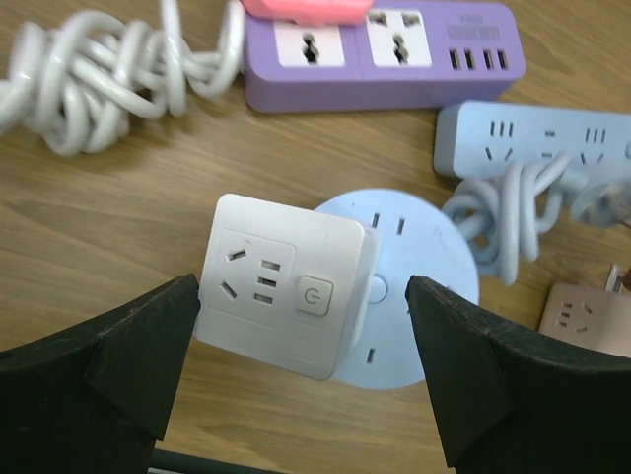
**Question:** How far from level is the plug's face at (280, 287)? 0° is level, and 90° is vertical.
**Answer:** 28°

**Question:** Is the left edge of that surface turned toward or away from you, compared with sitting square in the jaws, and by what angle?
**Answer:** away from me by 13°

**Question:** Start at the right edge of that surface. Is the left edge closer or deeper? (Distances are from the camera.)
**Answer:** deeper

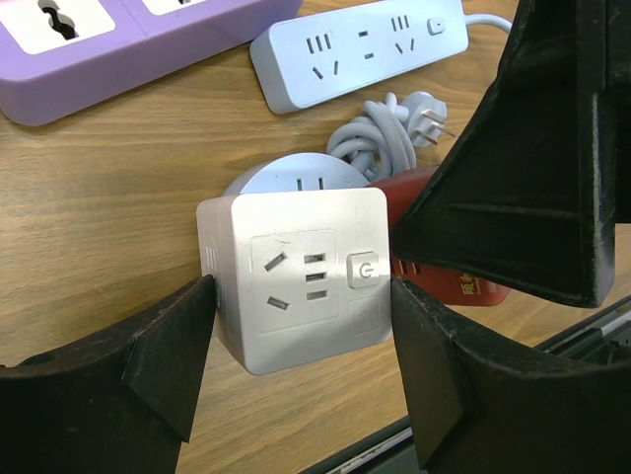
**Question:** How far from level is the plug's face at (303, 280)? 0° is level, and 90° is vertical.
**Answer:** 9°

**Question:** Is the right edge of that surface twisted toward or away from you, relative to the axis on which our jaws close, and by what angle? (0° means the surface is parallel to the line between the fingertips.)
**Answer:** away from me by 25°

